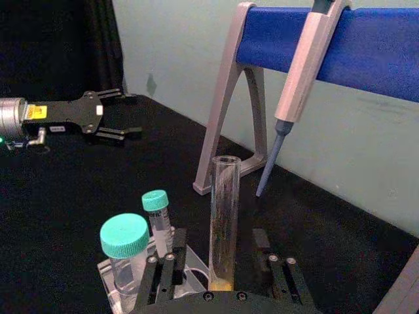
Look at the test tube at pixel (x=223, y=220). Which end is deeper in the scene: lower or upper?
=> the lower end
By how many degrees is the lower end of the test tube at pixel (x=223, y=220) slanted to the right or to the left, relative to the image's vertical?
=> 4 degrees to the left
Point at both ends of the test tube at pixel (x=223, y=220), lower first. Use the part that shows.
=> (x=219, y=291) and (x=227, y=156)
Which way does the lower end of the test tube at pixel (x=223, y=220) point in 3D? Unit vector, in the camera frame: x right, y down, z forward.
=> (-0.04, 0.96, 0.26)
